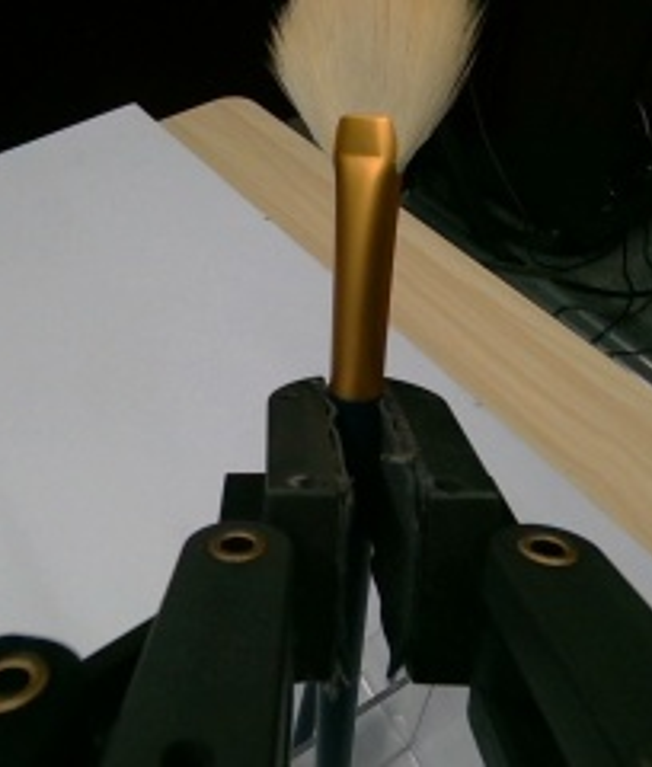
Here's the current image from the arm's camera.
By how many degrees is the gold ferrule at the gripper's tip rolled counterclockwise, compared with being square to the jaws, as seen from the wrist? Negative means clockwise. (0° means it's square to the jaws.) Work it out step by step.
Ends: lower column 356, row 401; upper column 371, row 116
Axis, upper to lower (right, down, forward): x=-0.03, y=0.91, z=0.42
Fingers: x=-0.07, y=-0.31, z=0.95
Result: 0

